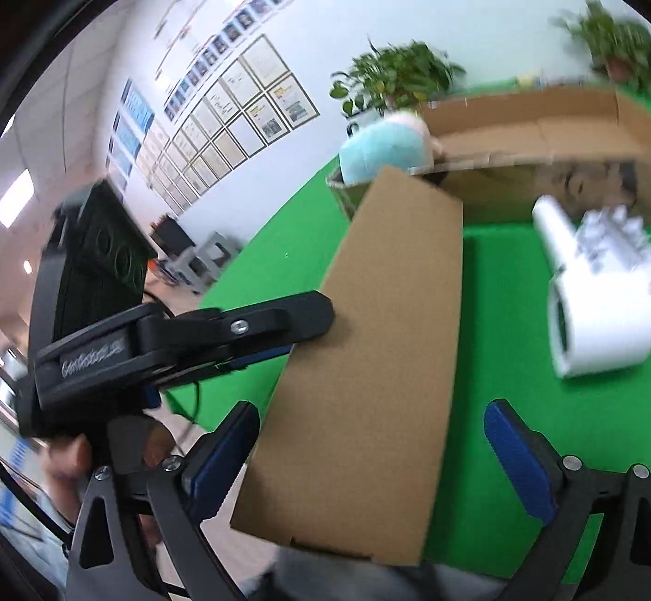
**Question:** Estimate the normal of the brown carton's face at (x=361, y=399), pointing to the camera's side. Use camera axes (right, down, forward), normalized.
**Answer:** (0.19, -0.50, -0.85)

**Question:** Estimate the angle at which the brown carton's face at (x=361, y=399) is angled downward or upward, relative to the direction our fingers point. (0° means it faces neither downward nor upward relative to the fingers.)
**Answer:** Up by 42°.

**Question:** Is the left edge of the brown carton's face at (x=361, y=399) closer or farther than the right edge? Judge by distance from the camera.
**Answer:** Closer.

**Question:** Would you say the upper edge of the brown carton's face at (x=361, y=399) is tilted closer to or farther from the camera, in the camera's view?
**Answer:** Farther.

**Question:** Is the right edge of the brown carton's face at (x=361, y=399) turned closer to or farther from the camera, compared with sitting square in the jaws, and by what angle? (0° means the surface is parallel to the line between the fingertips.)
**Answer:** Farther by 18°.

